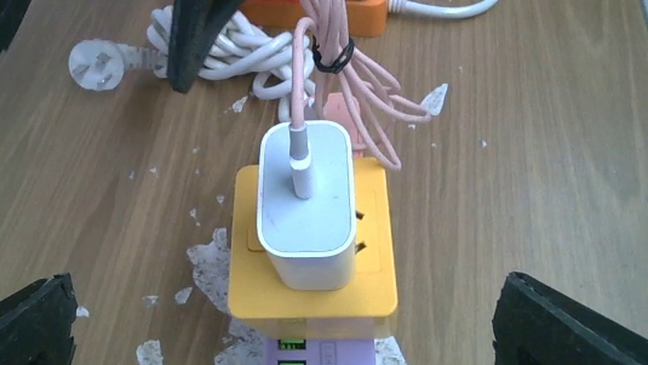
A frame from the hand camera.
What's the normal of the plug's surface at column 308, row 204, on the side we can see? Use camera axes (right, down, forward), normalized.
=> (-0.07, -0.42, -0.91)
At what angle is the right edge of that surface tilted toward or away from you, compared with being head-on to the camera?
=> 6° toward
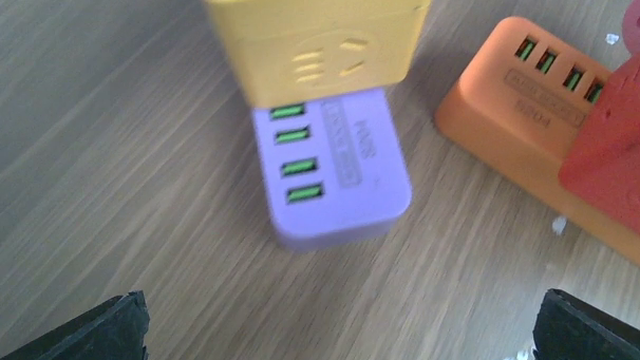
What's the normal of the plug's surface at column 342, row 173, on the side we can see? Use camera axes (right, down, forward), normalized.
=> (0.04, -0.27, -0.96)
